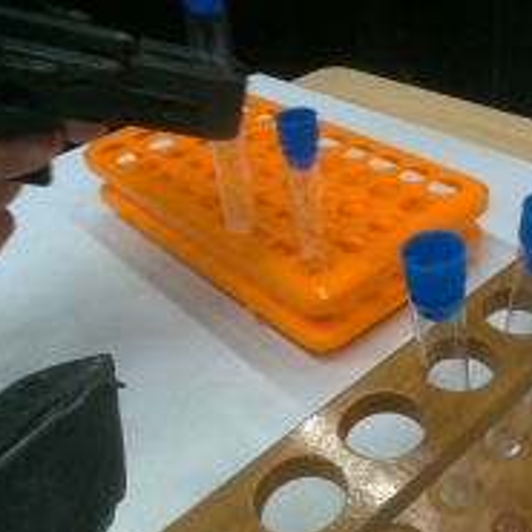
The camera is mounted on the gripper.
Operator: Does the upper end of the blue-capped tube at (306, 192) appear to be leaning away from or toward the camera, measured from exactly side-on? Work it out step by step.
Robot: Ends: upper (295, 107); lower (316, 272)
Axis, lower to upper (right, down, forward): x=-0.15, y=-0.77, z=-0.63
Result: Toward the camera.
